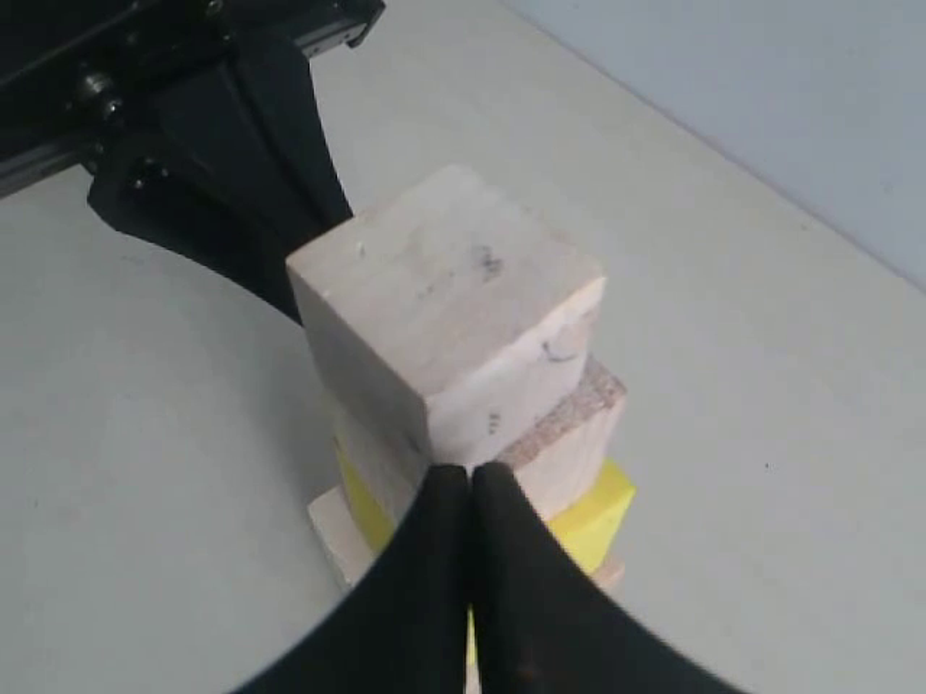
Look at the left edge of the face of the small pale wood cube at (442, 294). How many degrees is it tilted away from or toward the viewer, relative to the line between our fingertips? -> 3 deg away
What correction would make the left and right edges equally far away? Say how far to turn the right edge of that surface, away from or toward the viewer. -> turn it 3 deg away from the viewer
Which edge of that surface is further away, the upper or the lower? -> upper
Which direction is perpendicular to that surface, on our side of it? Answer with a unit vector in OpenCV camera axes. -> (-0.02, -0.56, -0.83)
